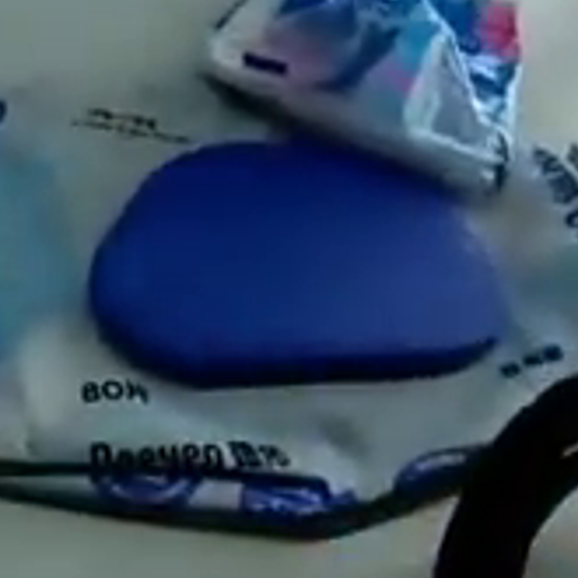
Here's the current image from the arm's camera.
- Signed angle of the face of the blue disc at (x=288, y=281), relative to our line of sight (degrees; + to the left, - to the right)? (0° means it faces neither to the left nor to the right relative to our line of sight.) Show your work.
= Normal (right, down, forward): [0.25, -0.59, -0.77]
Result: -18
